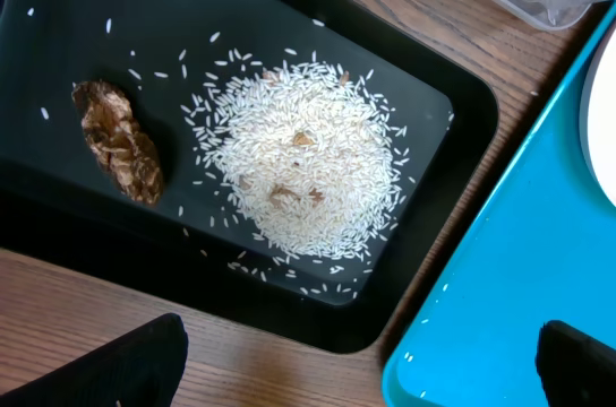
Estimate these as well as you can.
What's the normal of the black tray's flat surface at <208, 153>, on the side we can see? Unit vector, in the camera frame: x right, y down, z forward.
(0.00, 0.30, -0.95)

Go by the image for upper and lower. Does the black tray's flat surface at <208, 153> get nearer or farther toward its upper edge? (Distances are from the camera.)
nearer

